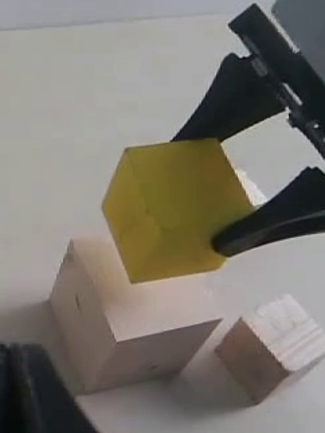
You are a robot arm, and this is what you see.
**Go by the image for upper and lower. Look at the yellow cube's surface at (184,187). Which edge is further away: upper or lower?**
The upper edge

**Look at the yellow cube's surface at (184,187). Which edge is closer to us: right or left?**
The left edge

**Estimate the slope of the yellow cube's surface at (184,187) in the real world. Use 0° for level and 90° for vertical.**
9°

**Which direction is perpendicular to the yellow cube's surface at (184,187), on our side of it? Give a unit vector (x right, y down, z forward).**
(0.28, -0.52, -0.81)

